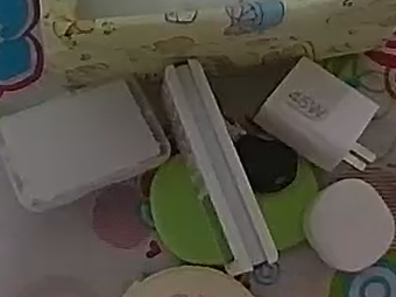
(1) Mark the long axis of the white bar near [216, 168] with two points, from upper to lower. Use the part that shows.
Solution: [173, 64] and [261, 271]
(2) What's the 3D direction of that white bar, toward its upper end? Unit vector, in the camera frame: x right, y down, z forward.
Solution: x=-0.36, y=-0.91, z=0.19
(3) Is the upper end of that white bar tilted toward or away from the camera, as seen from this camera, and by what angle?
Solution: Away from the camera by 9°.
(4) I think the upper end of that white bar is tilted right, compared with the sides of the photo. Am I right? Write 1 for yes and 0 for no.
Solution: 0
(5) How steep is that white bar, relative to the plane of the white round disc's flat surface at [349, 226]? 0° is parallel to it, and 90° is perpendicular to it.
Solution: 11°.
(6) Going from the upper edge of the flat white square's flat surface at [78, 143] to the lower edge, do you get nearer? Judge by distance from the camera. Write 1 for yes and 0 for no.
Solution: 1
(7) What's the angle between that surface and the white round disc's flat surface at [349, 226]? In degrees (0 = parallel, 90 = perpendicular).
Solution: 14°.
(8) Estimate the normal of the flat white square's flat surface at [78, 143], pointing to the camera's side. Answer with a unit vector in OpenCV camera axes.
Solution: x=0.06, y=-0.21, z=-0.98
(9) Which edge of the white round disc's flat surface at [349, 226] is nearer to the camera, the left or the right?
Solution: The left edge.
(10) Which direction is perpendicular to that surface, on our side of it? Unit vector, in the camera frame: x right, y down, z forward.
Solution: x=0.27, y=-0.10, z=-0.96
